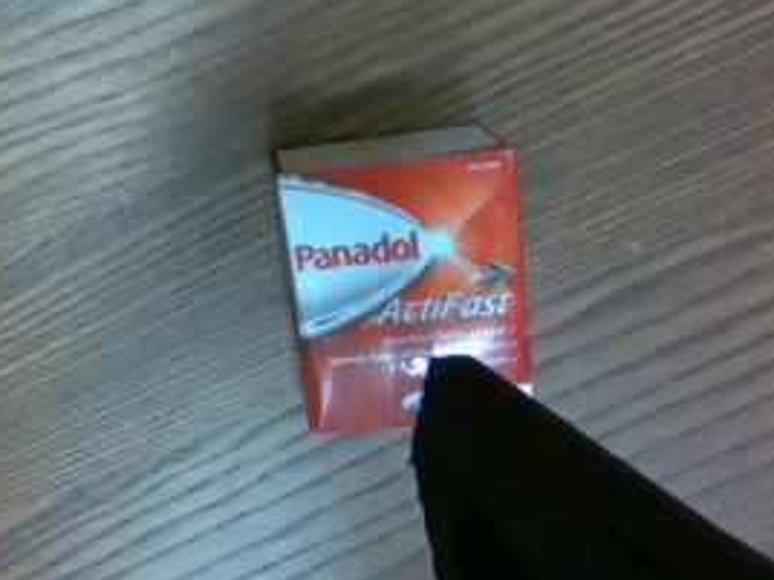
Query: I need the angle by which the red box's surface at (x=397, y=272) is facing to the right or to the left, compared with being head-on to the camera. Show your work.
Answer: Normal (right, down, forward): x=0.15, y=0.32, z=-0.93
Result: right by 10 degrees
